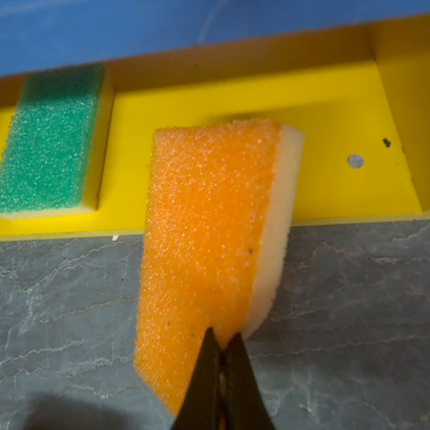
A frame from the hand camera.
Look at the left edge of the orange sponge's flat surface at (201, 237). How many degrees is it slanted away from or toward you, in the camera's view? 48° away from me
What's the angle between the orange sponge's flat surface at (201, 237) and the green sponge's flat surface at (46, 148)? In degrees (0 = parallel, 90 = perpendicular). 38°
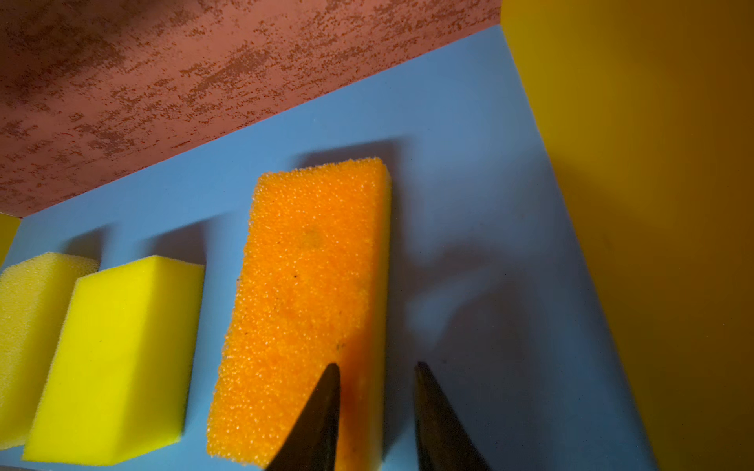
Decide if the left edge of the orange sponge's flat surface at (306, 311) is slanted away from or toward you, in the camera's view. away from me
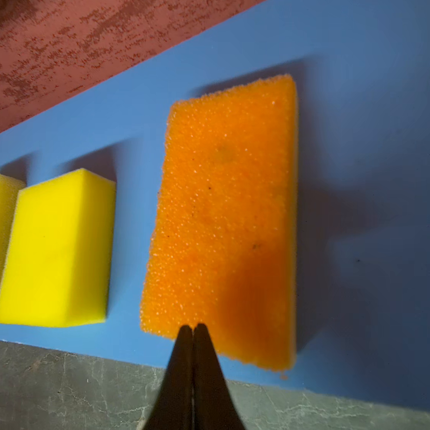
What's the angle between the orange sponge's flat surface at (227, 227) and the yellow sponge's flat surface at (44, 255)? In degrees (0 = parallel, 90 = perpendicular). 2°
